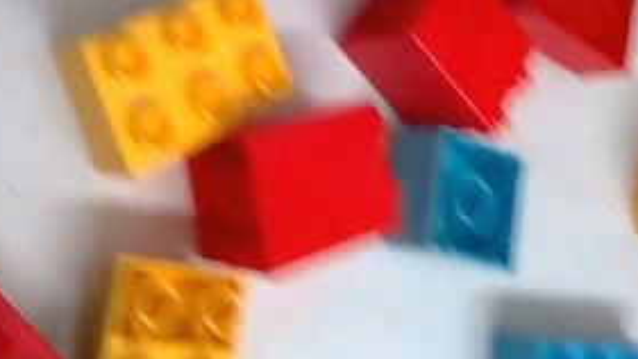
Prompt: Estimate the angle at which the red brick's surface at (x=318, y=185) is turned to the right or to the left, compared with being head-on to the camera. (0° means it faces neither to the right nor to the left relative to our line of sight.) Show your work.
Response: Normal (right, down, forward): [0.57, 0.03, -0.82]
Result: 35 deg right

